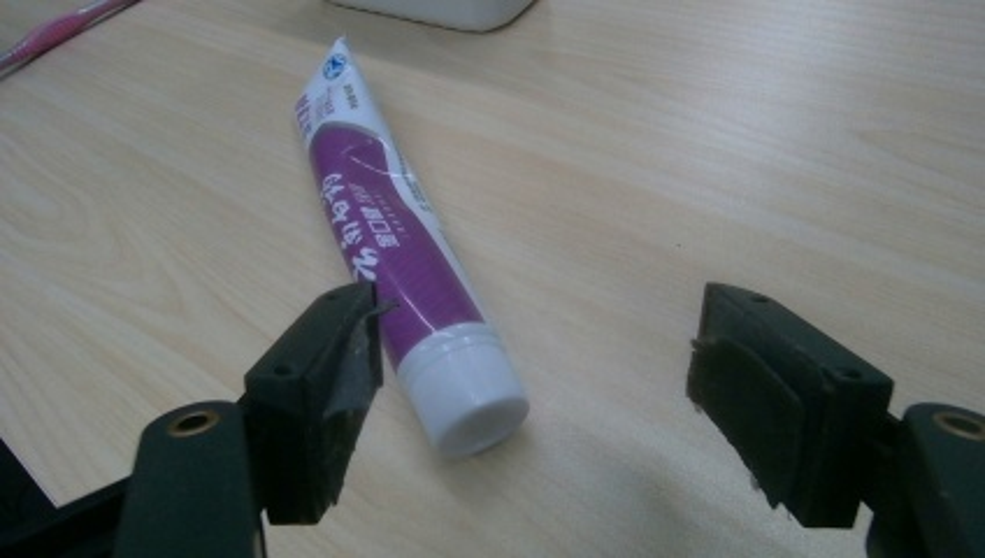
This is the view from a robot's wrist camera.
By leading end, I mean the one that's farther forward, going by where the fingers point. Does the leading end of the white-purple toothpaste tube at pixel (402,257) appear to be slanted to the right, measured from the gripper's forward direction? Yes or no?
no

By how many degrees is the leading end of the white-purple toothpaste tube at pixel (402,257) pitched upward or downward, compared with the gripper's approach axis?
upward by 30°

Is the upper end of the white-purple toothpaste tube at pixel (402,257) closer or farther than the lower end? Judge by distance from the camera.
farther

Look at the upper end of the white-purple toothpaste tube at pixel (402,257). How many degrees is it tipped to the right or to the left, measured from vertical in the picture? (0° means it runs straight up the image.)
to the left by 25°

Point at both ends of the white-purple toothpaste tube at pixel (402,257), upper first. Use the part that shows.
(306,52) and (491,445)

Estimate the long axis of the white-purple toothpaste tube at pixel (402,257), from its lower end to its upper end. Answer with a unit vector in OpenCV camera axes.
x=-0.42, y=-0.68, z=0.60

